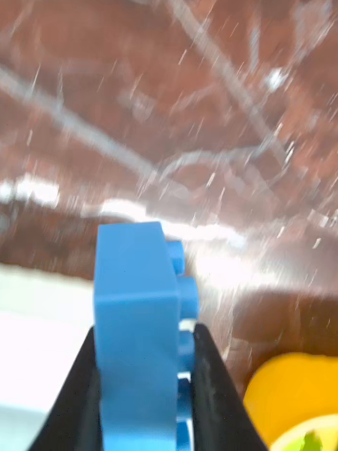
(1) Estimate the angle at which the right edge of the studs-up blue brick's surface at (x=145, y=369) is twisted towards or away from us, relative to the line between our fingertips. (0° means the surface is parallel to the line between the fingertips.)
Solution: 3 degrees away from us
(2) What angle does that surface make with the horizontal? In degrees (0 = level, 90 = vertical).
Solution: 4 degrees
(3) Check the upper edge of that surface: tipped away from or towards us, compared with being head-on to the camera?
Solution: Towards us
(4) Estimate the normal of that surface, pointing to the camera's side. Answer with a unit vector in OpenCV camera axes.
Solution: (0.13, 0.46, -0.88)
